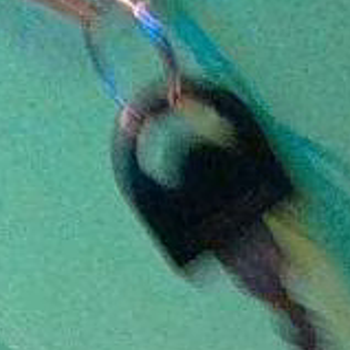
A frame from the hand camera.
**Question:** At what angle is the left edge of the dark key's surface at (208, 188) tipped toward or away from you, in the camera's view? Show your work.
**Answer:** Normal (right, down, forward): x=-0.39, y=0.28, z=-0.88
Result: away by 22°

